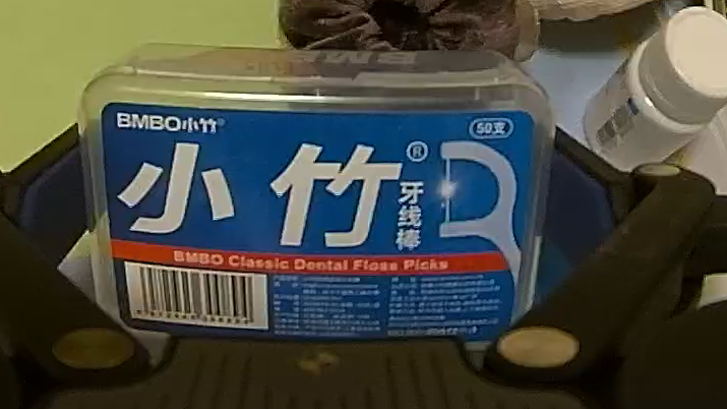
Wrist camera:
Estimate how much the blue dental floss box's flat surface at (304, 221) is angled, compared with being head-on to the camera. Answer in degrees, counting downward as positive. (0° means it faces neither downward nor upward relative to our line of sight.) 20
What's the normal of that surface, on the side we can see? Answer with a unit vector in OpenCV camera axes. (0.01, 0.32, -0.95)
